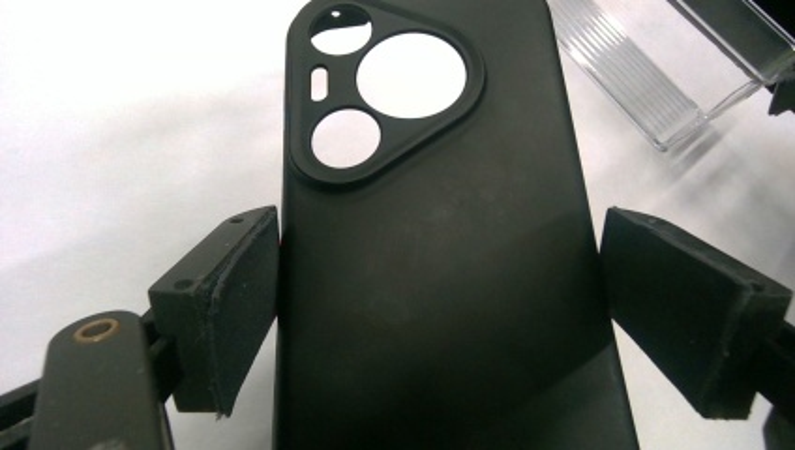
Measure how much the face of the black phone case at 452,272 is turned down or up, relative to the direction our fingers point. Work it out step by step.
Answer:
Normal (right, down, forward): (-0.05, -0.28, -0.96)
Fingers: (0.00, -0.30, 0.95)
Result: 34 deg up
